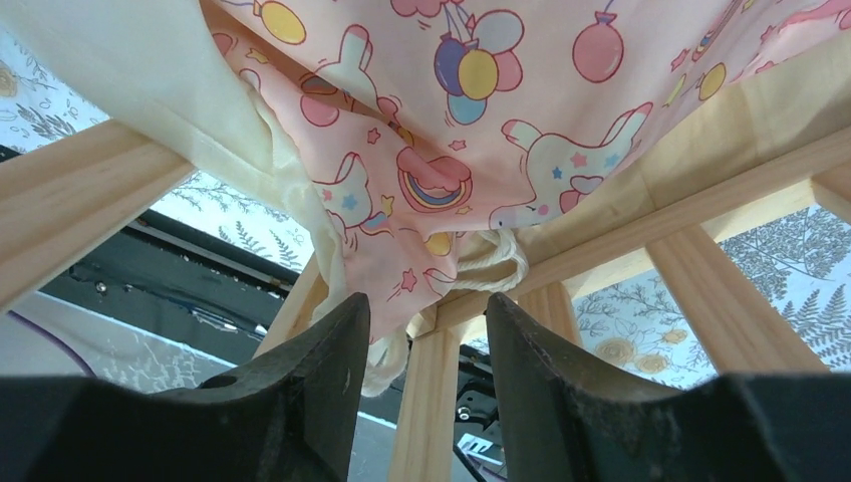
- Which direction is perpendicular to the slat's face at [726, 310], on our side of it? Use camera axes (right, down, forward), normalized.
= [-0.56, -0.75, -0.36]
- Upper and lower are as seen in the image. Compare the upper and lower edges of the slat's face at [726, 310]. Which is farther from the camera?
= Upper.
